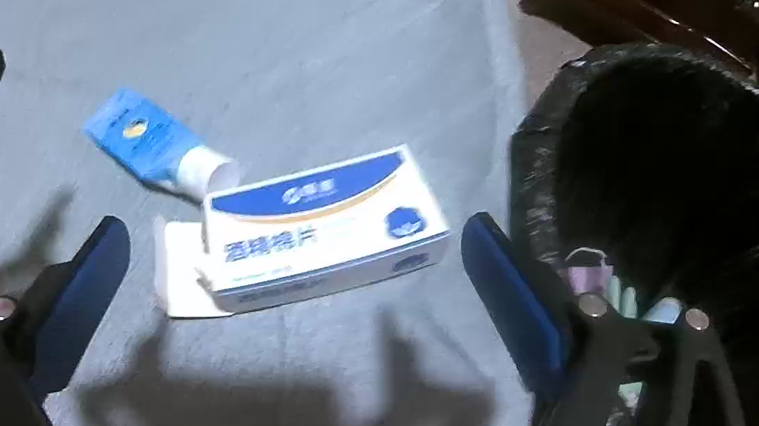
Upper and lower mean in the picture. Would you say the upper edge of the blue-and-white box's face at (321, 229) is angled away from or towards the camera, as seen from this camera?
Away from the camera

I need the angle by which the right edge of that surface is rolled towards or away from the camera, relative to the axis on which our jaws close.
6° towards the camera

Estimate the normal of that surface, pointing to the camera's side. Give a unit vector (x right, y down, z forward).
(0.04, -0.54, -0.84)

